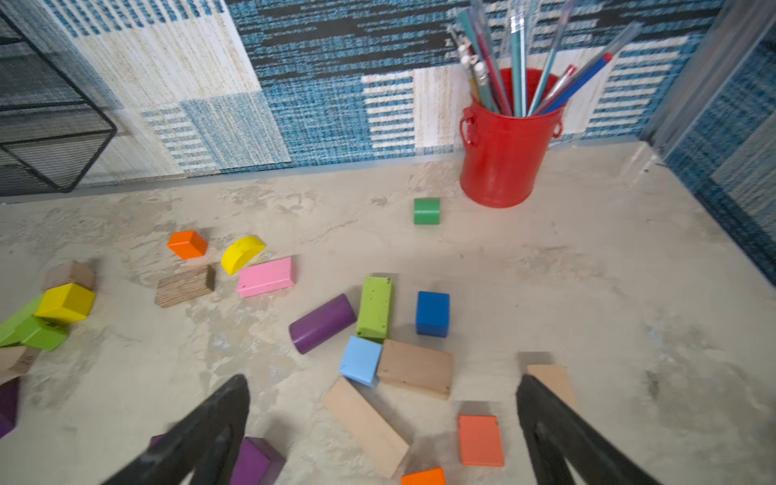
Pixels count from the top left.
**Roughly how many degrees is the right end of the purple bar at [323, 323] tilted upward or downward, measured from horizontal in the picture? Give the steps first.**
Ends: right [351, 306]; left [292, 342]
Result: Upward by 31°.

